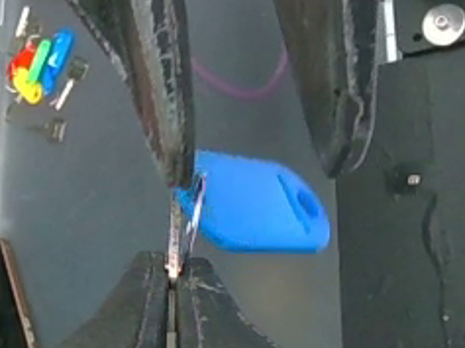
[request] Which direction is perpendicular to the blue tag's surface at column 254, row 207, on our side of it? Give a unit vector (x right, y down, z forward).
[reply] (0.50, -0.49, -0.71)
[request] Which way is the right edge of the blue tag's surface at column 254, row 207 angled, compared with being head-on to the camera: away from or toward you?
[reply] Away from me.
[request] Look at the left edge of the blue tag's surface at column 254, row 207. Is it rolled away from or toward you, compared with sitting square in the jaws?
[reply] Toward me.
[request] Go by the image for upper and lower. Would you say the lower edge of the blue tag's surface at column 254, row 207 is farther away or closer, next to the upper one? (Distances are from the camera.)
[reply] Closer.
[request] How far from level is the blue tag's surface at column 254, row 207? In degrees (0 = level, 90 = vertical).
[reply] 65 degrees.
